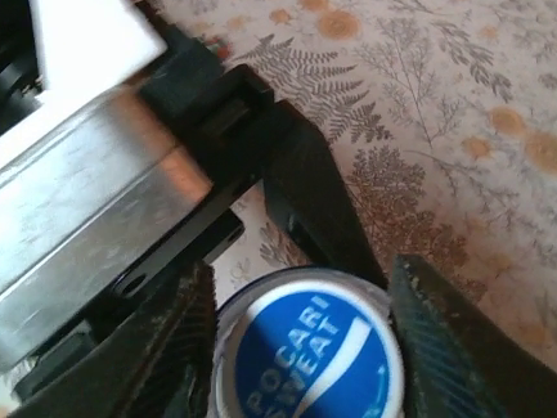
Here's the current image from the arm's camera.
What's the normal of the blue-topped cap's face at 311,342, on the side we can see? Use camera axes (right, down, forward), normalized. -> [-0.09, -0.12, -0.99]
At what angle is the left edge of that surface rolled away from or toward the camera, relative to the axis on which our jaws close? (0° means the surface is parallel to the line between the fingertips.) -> away by 3°
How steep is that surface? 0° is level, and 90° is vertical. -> 20°
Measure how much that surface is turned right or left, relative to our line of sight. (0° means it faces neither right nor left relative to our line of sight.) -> left by 2°
